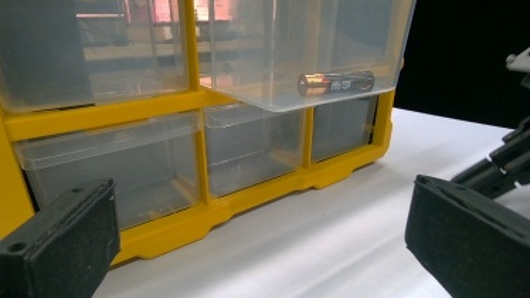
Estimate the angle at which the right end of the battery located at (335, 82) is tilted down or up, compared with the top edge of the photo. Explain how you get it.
Ends: right (374, 79); left (298, 85)
Result: 5° up
